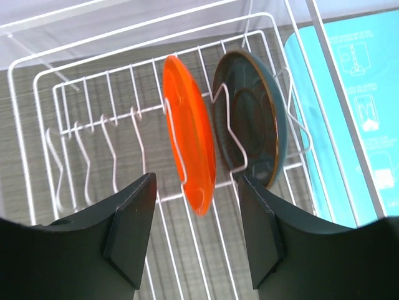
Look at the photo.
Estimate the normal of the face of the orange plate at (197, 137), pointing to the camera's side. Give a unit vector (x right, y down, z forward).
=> x=-0.95, y=0.20, z=-0.25
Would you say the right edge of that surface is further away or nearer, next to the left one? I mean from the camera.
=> nearer
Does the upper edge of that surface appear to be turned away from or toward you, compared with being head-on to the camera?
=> toward
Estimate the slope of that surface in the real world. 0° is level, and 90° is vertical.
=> 73 deg
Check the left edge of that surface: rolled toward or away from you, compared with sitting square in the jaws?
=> away
